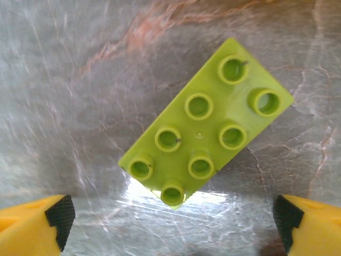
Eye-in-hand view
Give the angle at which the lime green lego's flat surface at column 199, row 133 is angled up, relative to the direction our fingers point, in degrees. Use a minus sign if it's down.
10
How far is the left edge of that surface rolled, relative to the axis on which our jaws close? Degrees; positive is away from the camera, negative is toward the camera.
5
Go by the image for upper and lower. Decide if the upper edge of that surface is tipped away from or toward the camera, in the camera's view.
toward the camera
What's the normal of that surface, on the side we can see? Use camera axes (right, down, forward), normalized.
(-0.10, 0.29, -0.95)
